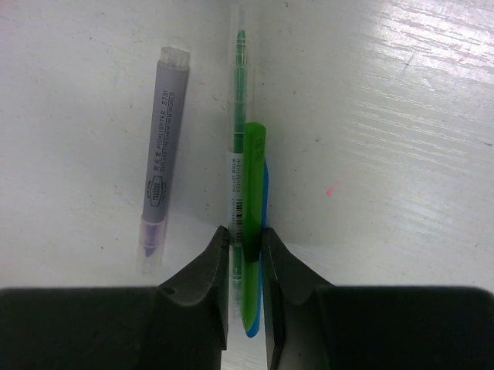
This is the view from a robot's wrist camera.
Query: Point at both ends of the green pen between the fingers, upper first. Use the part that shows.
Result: 255,122 and 247,331
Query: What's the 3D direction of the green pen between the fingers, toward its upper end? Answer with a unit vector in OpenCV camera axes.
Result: [0.03, -0.93, -0.36]
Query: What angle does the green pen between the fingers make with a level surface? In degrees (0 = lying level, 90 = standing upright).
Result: 6 degrees
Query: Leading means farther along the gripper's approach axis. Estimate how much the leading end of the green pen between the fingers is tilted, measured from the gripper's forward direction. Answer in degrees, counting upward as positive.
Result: 64
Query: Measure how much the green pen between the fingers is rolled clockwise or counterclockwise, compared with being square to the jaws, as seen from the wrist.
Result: 3 degrees CW
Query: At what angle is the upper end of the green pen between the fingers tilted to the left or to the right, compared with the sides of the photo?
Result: 2 degrees right
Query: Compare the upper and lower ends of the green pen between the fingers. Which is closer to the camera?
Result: upper
